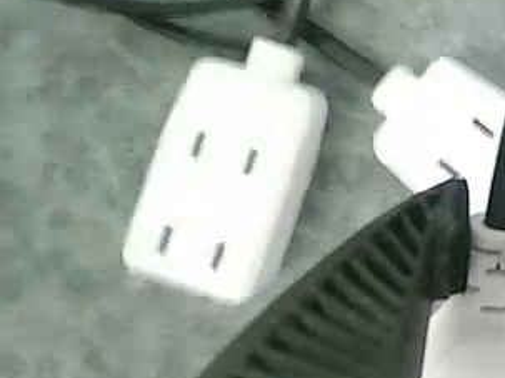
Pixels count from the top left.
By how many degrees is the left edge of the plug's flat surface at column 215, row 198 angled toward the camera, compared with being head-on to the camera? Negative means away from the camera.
-24
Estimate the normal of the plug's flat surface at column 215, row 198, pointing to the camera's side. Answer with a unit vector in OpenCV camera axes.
[-0.37, 0.03, -0.93]
